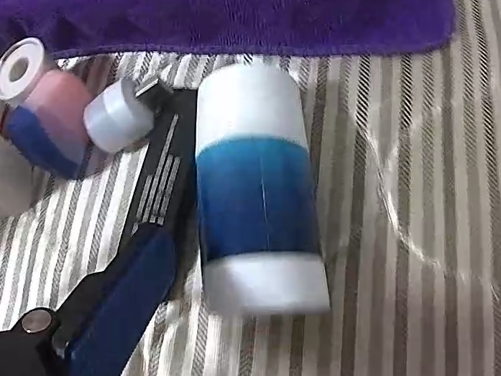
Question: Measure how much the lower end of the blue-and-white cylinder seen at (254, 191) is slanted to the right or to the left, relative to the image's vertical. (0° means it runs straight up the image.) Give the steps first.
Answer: Ends: lower (265, 319); upper (249, 63)
Result: right by 4°

